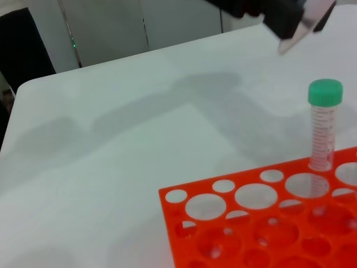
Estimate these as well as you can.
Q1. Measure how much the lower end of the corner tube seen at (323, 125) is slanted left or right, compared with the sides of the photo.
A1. 1 deg left

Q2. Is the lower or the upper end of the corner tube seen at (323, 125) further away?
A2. lower

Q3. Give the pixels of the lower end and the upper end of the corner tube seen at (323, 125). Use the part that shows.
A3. (322, 171) and (324, 78)

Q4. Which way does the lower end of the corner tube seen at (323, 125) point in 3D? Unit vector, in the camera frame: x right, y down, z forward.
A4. [0.17, 0.83, 0.53]

